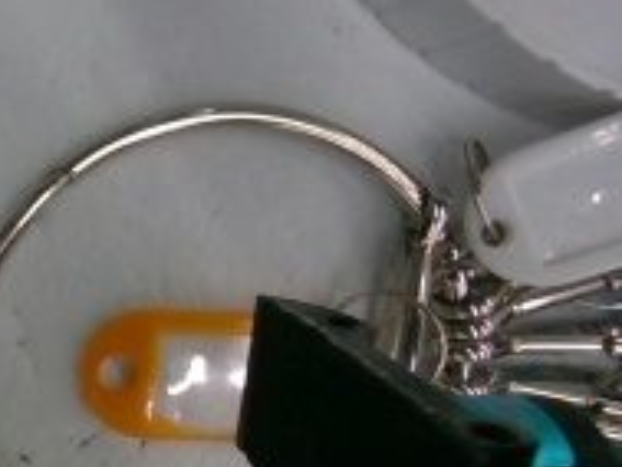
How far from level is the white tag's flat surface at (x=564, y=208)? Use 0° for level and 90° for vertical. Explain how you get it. Normal (right, down, forward): [0.29, 0.07, -0.95]
Up: [0.53, 0.04, -0.85]
Result: 15°.
